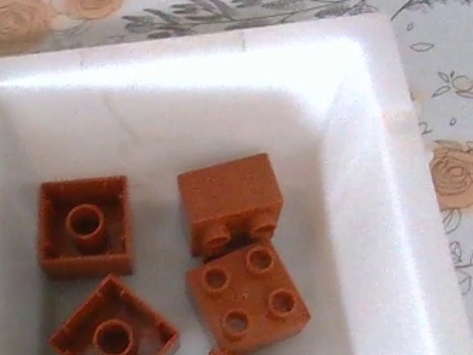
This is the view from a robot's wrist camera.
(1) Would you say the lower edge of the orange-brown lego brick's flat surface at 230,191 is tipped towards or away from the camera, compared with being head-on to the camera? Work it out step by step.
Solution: Normal (right, down, forward): [0.04, -0.46, -0.89]
Result: Towards.
